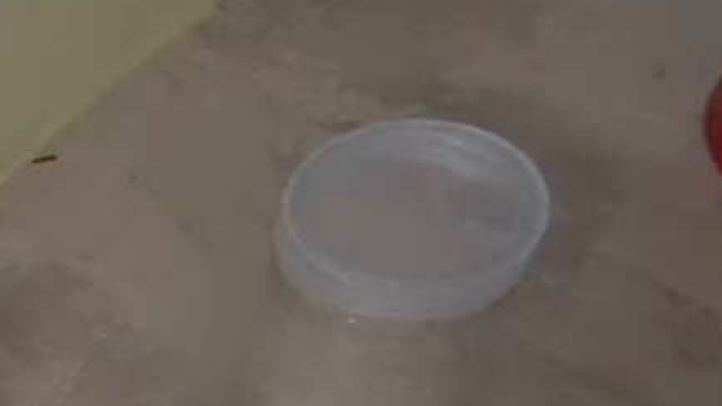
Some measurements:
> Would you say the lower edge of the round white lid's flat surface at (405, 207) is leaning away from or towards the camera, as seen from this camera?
Towards
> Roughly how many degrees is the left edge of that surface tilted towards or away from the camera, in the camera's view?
12° towards
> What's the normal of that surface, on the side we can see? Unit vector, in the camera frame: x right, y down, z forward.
[0.15, -0.55, -0.82]
